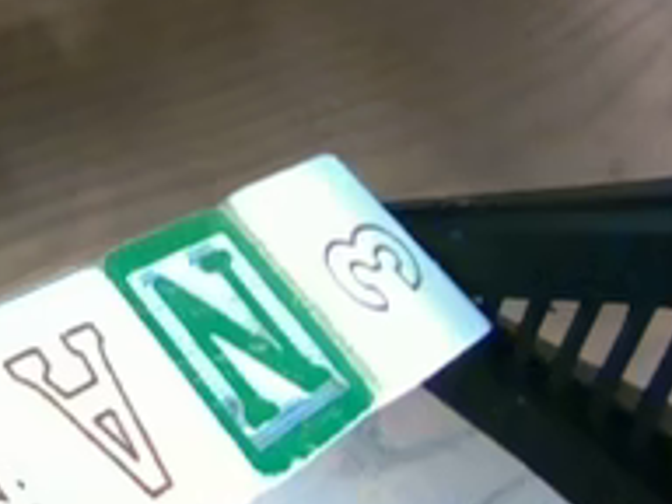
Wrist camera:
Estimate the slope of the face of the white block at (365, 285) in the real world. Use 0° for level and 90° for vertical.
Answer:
33°.
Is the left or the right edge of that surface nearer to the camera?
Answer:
The left edge.
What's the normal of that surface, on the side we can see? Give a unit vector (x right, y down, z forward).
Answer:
[0.70, -0.52, -0.49]
